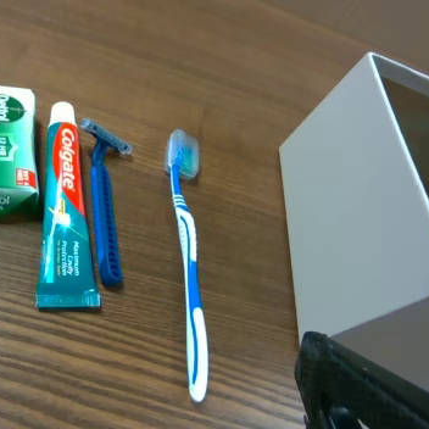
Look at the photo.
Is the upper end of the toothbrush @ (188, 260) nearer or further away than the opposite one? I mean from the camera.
Further away
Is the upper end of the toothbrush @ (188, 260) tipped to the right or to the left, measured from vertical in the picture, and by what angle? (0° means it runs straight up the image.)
To the left by 6°
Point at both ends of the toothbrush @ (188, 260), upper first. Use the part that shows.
(175, 130) and (202, 401)
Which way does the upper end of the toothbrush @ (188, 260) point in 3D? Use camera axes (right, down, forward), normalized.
[-0.12, -0.82, 0.56]
